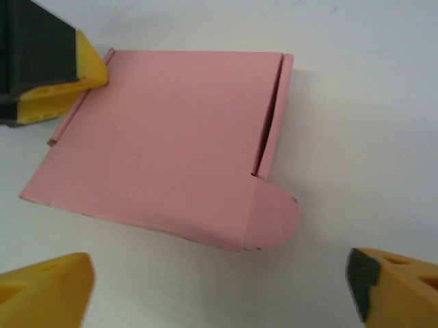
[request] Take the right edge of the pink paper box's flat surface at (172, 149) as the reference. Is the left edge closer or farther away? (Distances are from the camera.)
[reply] farther away
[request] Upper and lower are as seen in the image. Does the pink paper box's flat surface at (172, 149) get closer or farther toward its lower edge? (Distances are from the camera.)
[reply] closer
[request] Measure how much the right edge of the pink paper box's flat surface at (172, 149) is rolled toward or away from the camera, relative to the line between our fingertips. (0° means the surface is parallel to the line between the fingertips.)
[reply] toward by 9°
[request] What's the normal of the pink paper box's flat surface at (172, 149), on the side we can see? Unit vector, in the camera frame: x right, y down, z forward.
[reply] [-0.17, -0.45, -0.88]
